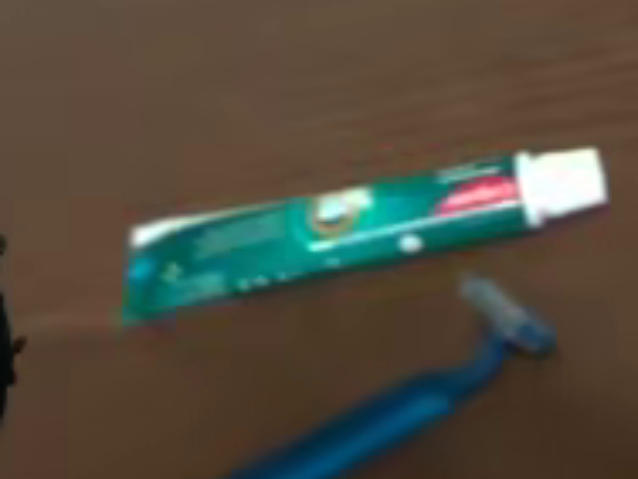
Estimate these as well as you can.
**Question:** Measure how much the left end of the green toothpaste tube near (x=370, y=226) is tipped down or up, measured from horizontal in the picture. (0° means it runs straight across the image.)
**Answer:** 12° down

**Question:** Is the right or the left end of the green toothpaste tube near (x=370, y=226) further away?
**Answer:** the left end

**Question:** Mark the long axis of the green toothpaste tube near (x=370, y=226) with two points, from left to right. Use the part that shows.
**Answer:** (x=119, y=280) and (x=603, y=174)

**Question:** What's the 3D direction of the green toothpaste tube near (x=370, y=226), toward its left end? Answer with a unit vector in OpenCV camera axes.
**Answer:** [-0.95, 0.18, 0.26]

